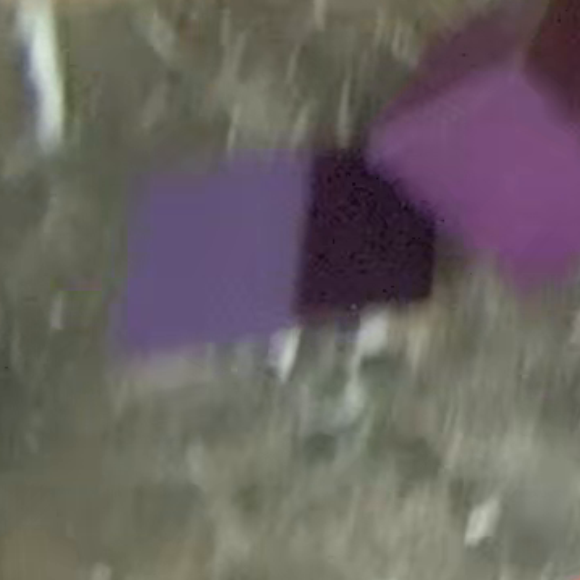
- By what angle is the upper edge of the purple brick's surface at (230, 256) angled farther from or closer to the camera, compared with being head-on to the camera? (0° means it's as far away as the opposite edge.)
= Farther from the camera by 6 degrees
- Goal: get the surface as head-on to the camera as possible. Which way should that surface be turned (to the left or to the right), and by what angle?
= Turn it to the right by 42 degrees
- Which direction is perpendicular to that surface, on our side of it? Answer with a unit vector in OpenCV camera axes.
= (-0.65, -0.05, -0.76)
